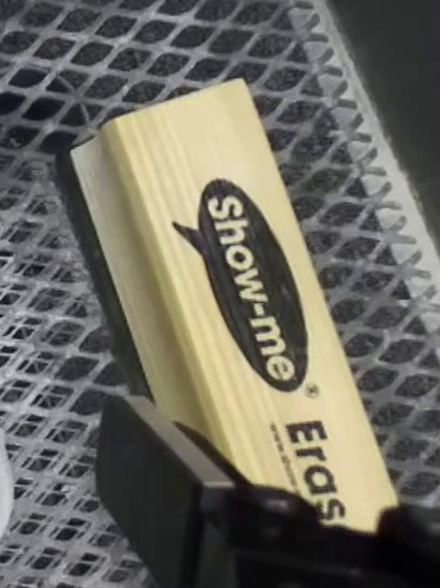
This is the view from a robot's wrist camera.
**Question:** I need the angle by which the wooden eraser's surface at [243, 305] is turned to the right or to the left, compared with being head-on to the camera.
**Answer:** to the right by 28°

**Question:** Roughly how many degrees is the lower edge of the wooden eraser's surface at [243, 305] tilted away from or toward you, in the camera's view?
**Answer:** toward me by 6°

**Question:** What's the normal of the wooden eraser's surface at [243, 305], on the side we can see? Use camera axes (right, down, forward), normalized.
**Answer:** x=0.45, y=-0.11, z=-0.89

